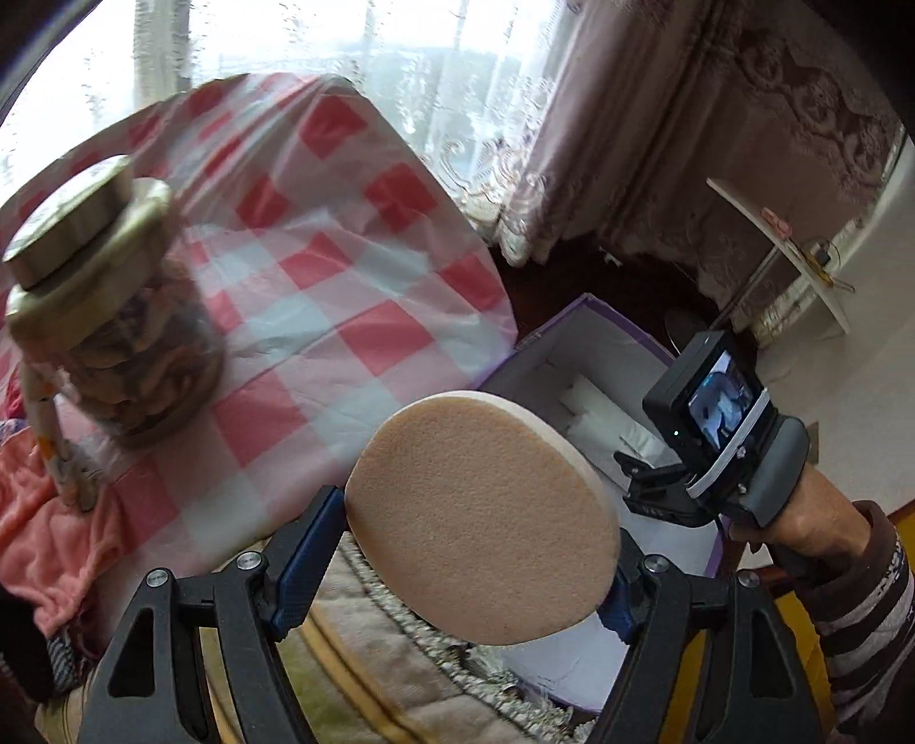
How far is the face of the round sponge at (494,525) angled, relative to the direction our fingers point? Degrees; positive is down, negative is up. -10
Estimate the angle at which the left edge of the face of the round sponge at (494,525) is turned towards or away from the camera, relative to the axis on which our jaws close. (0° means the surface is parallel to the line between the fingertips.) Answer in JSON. {"direction": "away", "degrees": 32}
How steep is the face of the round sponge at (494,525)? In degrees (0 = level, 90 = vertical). 53 deg
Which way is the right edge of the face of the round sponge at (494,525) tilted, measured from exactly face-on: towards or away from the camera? towards
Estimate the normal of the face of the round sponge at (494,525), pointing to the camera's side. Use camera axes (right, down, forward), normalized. x=-0.50, y=0.02, z=-0.87
